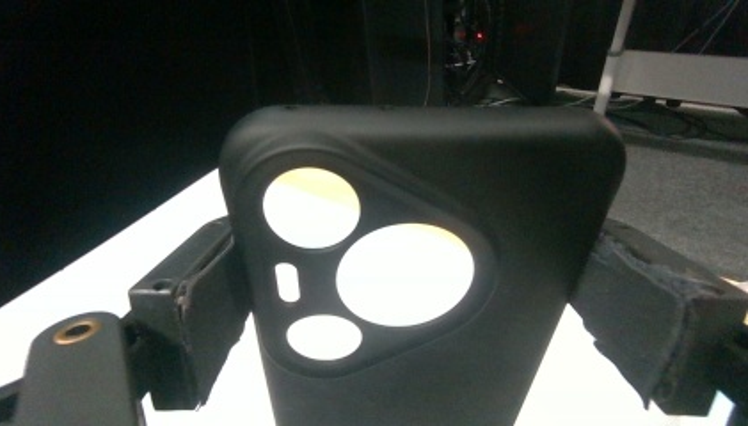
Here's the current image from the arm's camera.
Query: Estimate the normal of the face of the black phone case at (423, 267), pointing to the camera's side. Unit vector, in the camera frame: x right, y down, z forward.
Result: [0.04, 0.43, -0.90]
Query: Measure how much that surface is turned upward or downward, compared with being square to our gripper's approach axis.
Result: 7° down
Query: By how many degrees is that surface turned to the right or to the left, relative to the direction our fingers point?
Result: 2° right
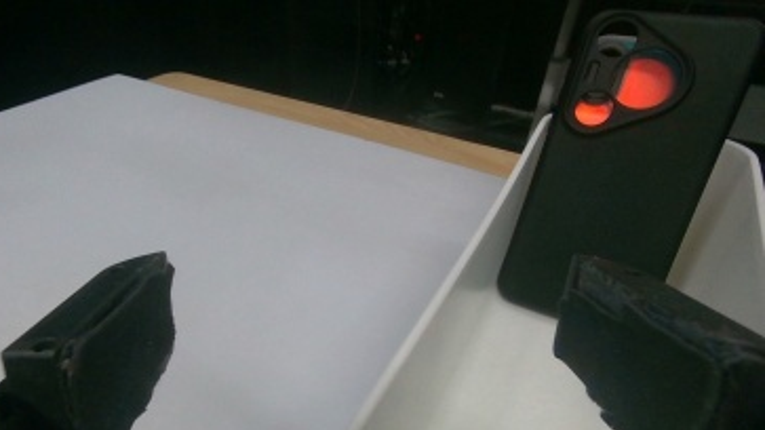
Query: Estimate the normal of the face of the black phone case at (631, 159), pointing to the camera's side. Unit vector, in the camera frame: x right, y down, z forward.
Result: [-0.28, 0.02, -0.96]
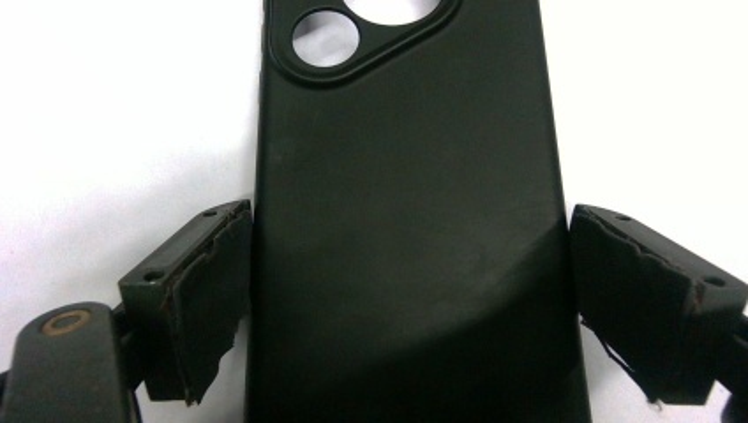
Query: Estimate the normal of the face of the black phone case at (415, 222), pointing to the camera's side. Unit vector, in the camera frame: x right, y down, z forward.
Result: [-0.01, -0.17, -0.99]
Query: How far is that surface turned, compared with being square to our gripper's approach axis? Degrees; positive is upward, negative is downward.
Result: 27
